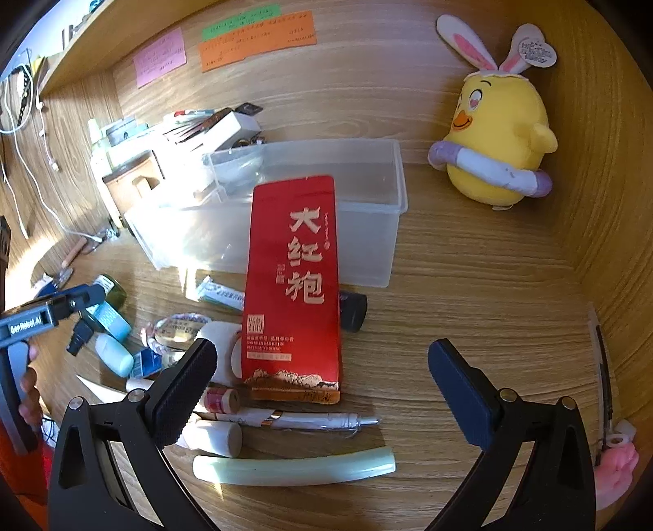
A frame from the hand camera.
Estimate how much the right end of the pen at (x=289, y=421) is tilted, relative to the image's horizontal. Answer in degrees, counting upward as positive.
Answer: -3
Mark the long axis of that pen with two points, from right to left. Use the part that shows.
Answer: (x=380, y=419) and (x=198, y=410)
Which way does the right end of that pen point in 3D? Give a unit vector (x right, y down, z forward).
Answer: (1.00, -0.04, -0.04)
